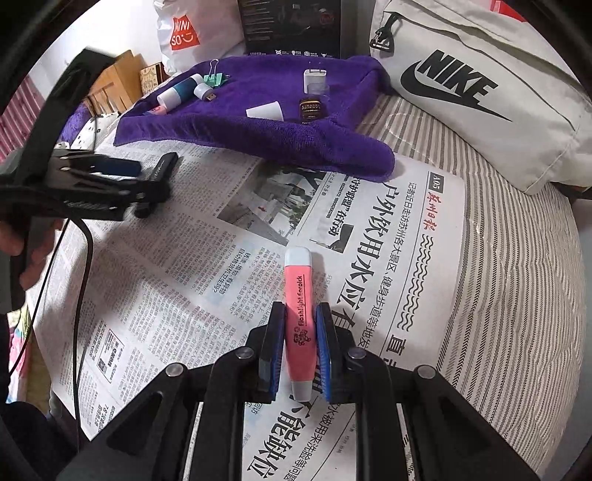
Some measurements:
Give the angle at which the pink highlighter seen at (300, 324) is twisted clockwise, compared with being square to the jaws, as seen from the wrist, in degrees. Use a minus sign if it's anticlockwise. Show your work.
Ends: upper (298, 246); lower (302, 401)
Axis, lower to upper (right, down, forward): x=-0.02, y=-0.88, z=0.47
Fingers: x=0.02, y=-0.21, z=0.98
Result: -2
